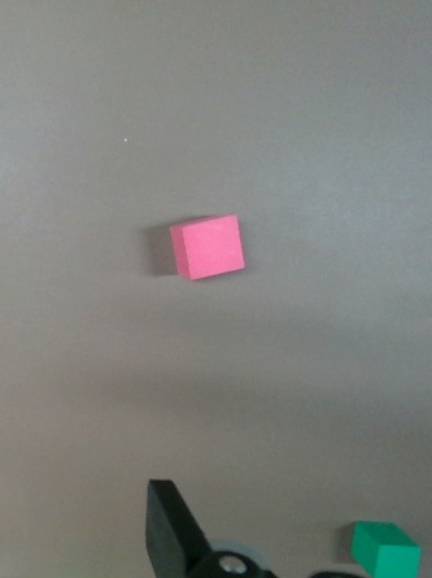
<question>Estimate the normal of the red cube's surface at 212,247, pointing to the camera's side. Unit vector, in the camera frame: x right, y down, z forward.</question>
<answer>(0.27, 0.10, -0.96)</answer>
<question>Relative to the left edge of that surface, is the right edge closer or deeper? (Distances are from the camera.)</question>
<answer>Deeper</answer>
